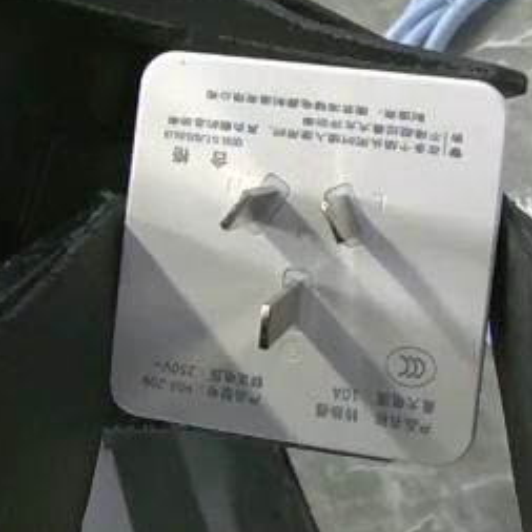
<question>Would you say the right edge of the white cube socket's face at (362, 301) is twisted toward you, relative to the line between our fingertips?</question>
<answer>Yes.</answer>
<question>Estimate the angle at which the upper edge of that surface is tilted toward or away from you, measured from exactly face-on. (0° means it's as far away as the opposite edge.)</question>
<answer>Toward by 10°.</answer>
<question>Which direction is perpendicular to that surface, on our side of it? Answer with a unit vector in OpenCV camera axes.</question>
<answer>[-0.25, 0.12, -0.96]</answer>
